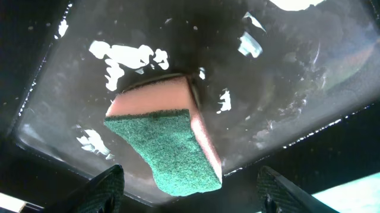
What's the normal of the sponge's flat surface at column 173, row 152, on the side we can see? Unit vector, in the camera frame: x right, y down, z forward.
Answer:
[-0.08, 0.65, -0.76]
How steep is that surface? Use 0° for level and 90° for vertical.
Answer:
3 degrees
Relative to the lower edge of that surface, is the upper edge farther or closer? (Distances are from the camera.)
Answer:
closer
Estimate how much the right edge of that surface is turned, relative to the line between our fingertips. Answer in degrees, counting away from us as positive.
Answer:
-4
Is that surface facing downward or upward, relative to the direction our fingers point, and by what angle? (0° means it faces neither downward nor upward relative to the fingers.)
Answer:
14 degrees downward
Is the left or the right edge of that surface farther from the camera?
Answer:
the left edge
